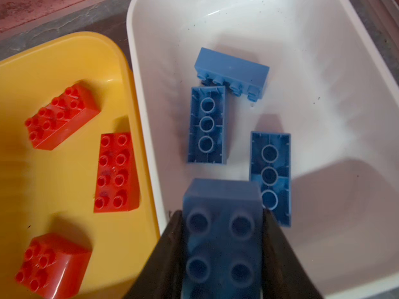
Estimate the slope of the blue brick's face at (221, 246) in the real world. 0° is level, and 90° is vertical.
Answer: 7°
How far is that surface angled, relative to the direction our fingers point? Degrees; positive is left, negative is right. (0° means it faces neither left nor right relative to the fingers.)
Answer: 5
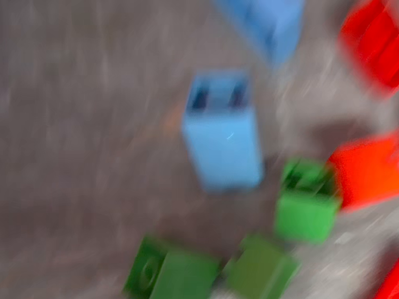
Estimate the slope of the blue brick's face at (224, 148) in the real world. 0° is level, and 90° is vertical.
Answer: 45°
